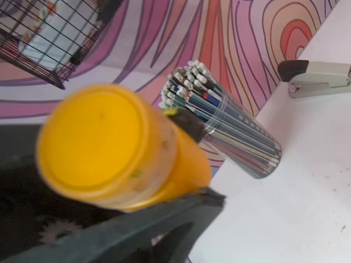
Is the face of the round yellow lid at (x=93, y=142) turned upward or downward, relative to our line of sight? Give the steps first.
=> Normal (right, down, forward): [-0.55, -0.40, -0.73]
Result: Up.
